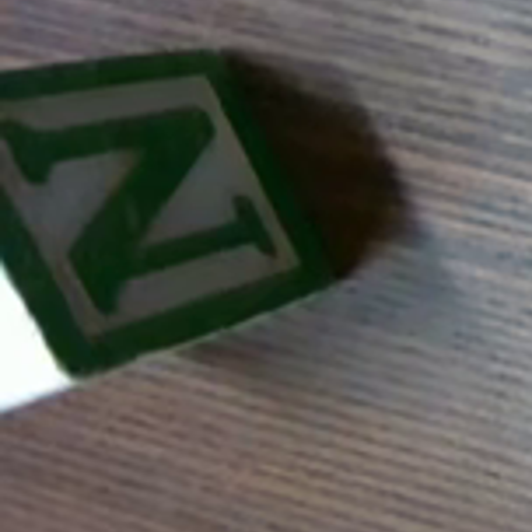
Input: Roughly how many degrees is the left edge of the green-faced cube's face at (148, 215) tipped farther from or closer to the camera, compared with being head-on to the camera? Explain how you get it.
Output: Normal (right, down, forward): x=0.58, y=-0.26, z=-0.77
Result: Closer by 34°.
